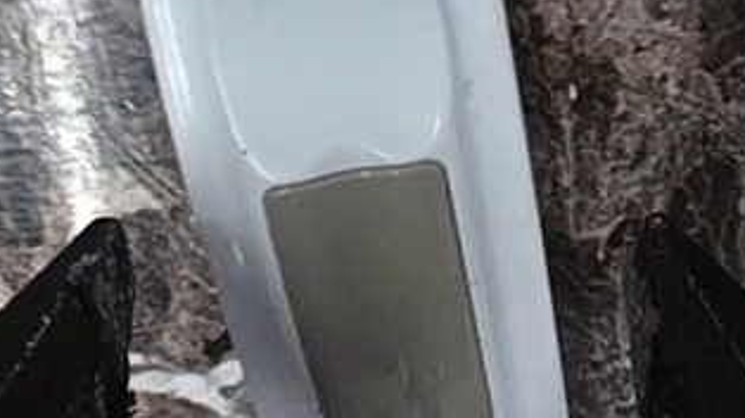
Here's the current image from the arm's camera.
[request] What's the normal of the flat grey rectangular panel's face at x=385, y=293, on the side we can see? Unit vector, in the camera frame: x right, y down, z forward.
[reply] (0.03, 0.40, -0.91)
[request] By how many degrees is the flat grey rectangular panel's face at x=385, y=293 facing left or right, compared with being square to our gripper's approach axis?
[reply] 3 degrees right.
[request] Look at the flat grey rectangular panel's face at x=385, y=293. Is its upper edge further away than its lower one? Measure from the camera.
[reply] No.
